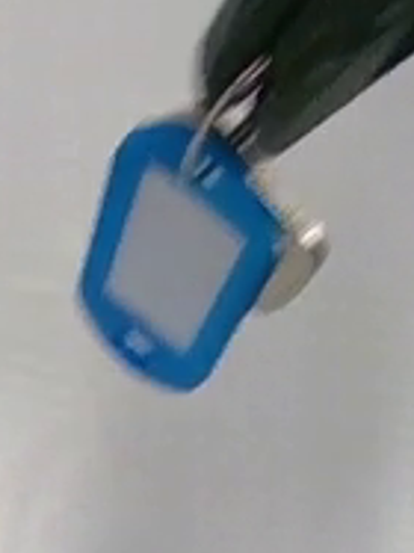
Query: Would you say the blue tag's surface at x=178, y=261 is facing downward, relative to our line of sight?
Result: Yes
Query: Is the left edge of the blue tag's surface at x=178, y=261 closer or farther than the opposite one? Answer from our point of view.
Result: Farther
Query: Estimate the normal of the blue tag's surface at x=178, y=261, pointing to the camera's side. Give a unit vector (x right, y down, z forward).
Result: x=-0.49, y=0.54, z=-0.68
